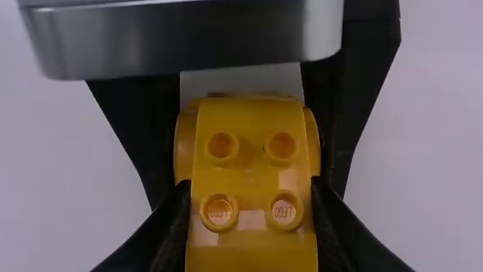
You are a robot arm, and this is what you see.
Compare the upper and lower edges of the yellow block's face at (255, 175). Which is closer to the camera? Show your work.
Normal (right, down, forward): (-0.01, -0.40, -0.92)
Result: Lower.

